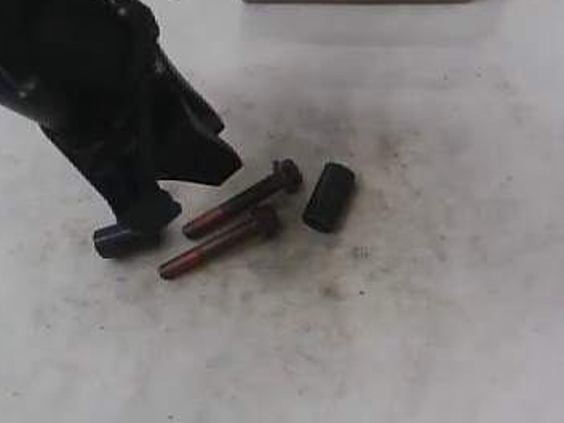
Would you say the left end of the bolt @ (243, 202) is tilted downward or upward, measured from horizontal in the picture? down
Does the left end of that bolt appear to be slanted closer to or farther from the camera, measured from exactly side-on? farther
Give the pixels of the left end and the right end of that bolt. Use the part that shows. (186, 236) and (299, 169)
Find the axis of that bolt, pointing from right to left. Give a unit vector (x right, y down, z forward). x=-0.84, y=0.49, z=0.26
